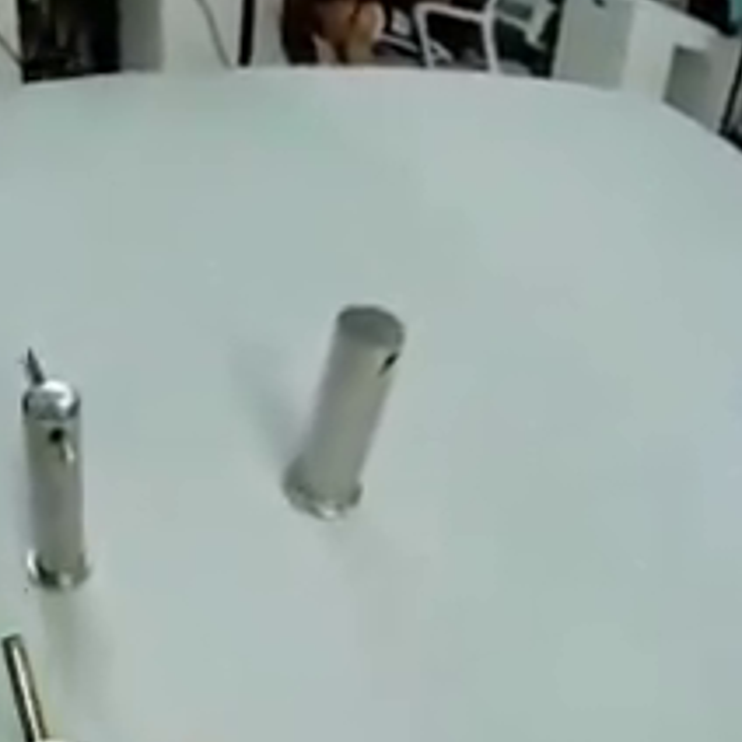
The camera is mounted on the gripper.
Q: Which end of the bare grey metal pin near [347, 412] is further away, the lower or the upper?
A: Lower
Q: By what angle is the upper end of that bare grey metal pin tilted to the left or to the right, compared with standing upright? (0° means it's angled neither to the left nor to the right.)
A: 0°
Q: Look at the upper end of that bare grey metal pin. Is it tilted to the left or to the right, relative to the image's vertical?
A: Right
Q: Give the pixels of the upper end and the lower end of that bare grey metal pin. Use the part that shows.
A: [376, 309] and [314, 515]
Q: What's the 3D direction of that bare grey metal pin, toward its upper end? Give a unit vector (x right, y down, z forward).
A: (0.25, -0.78, -0.57)
